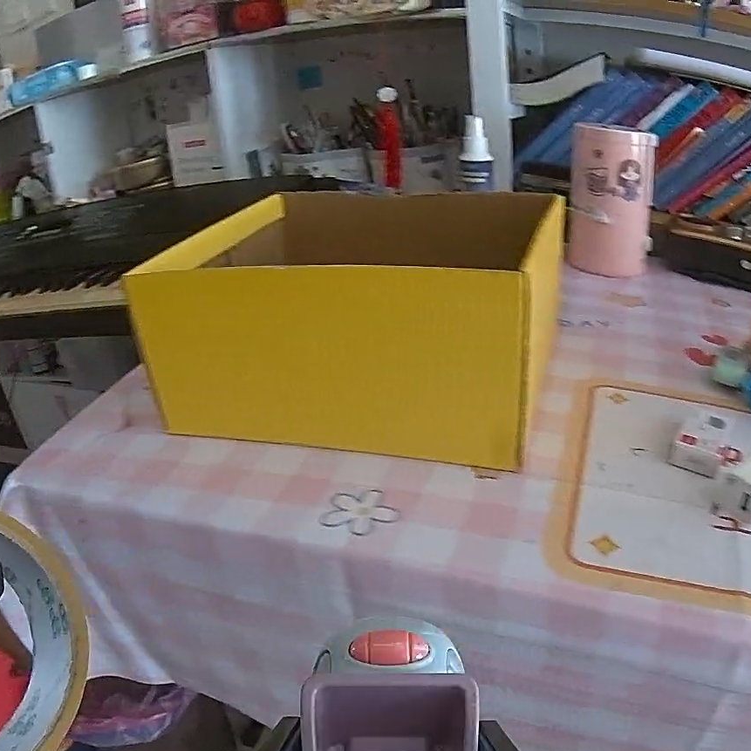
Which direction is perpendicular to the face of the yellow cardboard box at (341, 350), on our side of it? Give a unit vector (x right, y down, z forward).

x=-0.32, y=0.46, z=-0.83

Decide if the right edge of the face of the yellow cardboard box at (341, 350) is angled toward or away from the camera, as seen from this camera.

toward

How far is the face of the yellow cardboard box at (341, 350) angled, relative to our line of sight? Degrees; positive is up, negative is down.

-28

